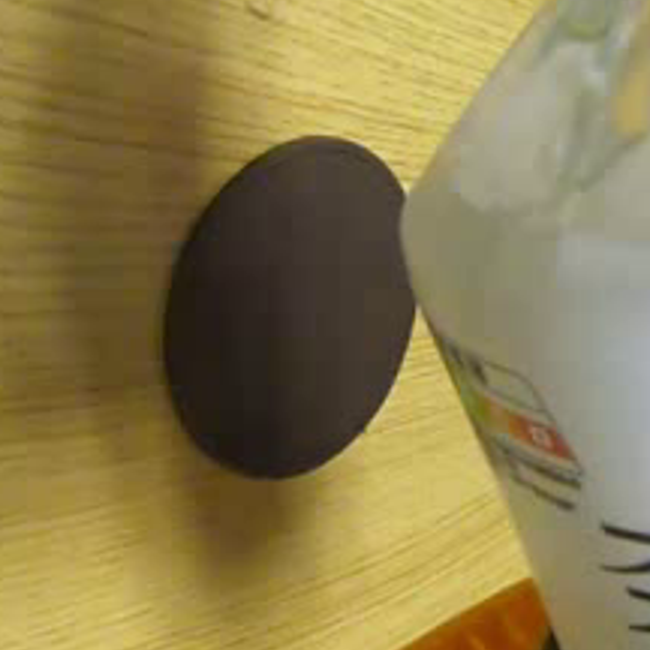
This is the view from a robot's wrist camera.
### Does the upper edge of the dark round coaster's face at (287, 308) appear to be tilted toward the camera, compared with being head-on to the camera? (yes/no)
yes

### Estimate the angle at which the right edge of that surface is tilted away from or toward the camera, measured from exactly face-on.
away by 45 degrees

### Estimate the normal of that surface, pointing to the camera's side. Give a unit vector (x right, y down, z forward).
(0.72, 0.21, -0.66)

